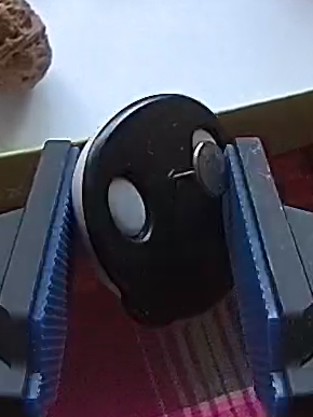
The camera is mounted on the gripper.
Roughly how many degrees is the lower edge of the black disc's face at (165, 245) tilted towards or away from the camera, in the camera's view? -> 6 deg away from the camera
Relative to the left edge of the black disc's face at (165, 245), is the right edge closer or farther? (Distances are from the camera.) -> Farther
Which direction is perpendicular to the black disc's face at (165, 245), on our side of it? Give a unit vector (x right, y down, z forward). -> (0.44, 0.04, -0.90)
